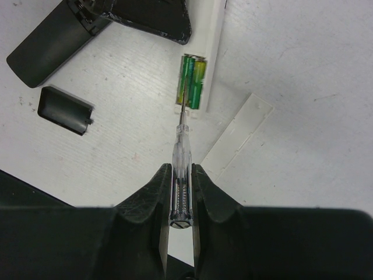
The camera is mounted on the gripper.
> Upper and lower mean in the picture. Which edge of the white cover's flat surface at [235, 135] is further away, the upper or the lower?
the lower edge
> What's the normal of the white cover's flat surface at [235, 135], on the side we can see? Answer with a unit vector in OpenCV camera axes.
(-0.11, 0.42, -0.90)
